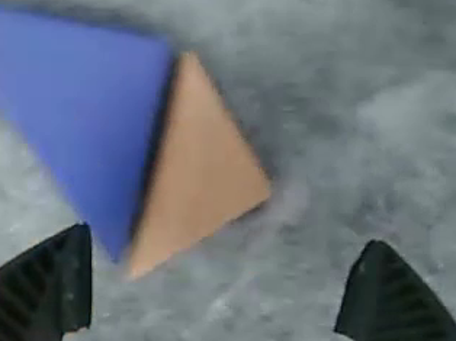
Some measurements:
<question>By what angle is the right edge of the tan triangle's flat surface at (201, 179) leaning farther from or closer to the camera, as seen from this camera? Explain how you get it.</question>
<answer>Normal (right, down, forward): x=0.17, y=0.34, z=-0.93
Result: 8° farther from the camera</answer>
